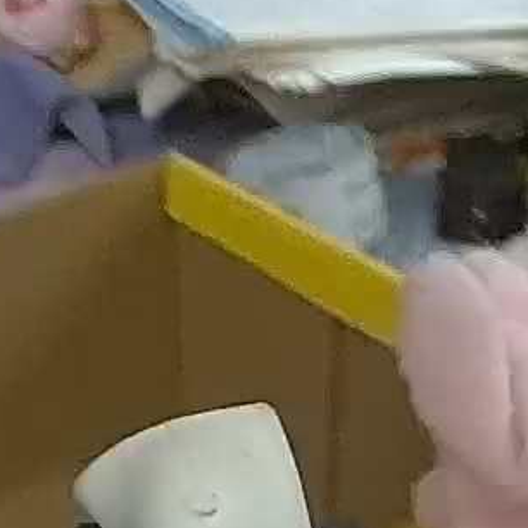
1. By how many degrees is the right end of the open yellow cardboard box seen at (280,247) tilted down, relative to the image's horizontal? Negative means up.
30
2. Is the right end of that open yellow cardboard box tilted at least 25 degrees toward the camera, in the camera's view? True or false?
true
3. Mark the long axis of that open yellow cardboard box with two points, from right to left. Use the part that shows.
(402,319) and (157,175)
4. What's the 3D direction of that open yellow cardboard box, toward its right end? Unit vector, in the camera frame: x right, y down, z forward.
(0.62, 0.38, -0.69)
